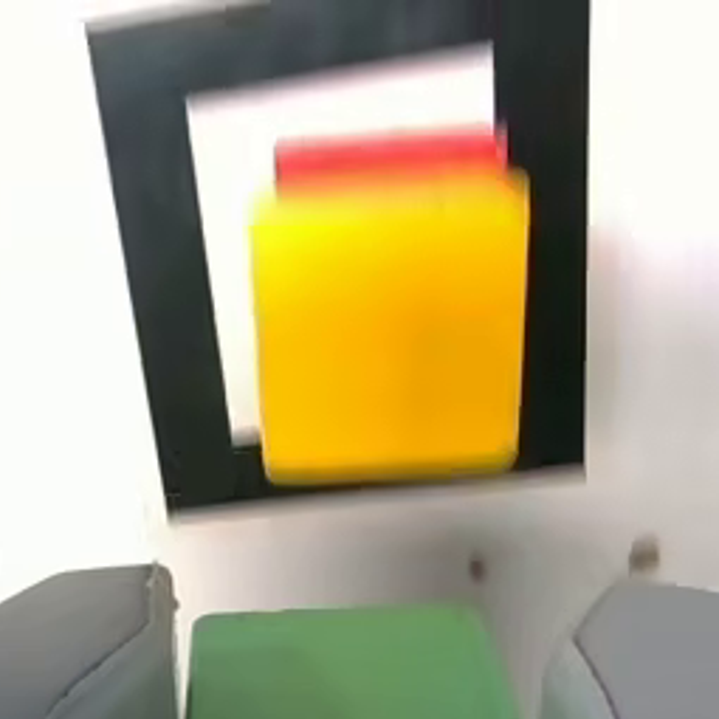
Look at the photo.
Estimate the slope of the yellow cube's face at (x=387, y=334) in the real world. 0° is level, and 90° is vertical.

6 deg

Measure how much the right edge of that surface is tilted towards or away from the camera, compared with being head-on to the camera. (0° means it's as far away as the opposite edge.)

5 deg away

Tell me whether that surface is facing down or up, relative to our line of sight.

Down

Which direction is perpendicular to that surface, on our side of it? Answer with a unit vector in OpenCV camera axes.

[0.07, 0.31, -0.95]

